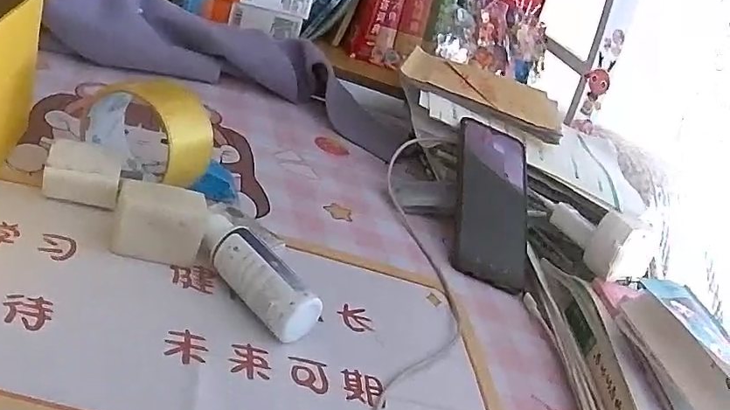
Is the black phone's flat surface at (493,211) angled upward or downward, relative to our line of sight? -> Up.
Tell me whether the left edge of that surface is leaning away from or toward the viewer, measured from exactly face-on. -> Toward.
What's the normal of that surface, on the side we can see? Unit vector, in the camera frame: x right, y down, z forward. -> [0.34, -0.50, -0.80]
